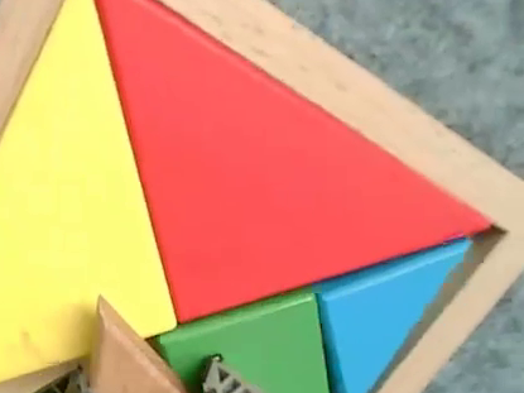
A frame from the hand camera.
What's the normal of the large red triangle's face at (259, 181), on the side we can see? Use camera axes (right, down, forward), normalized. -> x=0.33, y=0.18, z=-0.93
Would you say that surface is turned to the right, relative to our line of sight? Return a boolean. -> true
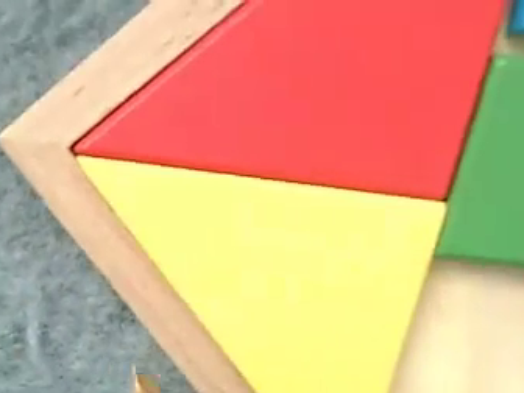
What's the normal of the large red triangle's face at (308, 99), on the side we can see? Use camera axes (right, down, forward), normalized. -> x=0.11, y=0.19, z=-0.98
